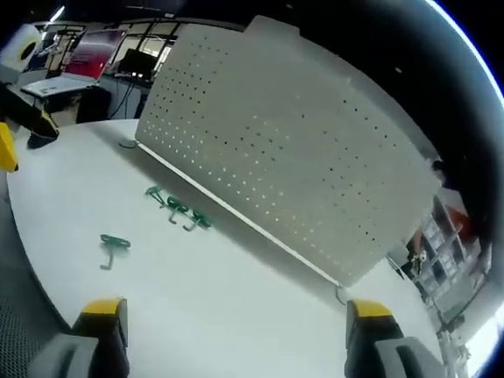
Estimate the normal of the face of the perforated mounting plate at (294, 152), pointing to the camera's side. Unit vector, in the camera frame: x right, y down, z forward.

x=-0.26, y=0.26, z=-0.93

